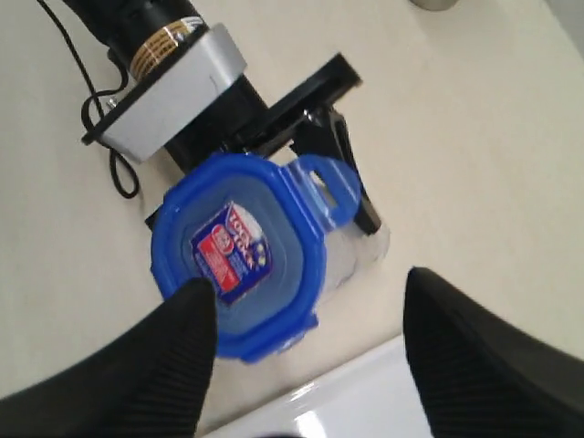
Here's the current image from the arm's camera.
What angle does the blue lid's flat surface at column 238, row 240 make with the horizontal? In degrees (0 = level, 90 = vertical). 35 degrees
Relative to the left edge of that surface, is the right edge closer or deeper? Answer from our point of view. Closer
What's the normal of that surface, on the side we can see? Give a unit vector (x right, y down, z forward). x=-0.42, y=-0.03, z=-0.91
